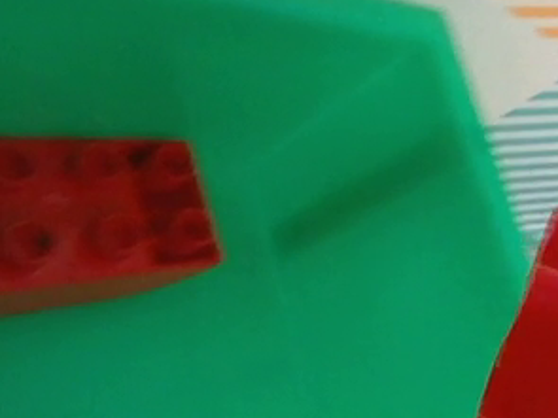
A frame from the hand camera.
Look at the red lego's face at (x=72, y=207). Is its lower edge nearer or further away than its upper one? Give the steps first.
Normal (right, down, forward): x=0.56, y=-0.32, z=-0.76
Result: Nearer.
